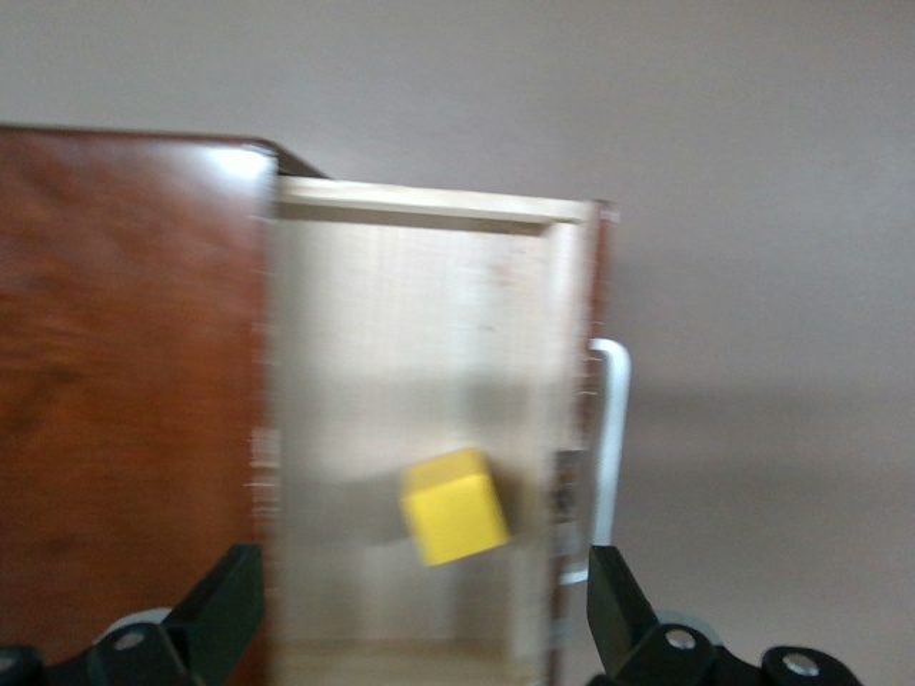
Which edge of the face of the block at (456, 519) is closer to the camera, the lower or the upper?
the upper edge
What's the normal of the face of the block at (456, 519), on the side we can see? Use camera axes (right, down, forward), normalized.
x=0.01, y=0.14, z=-0.99
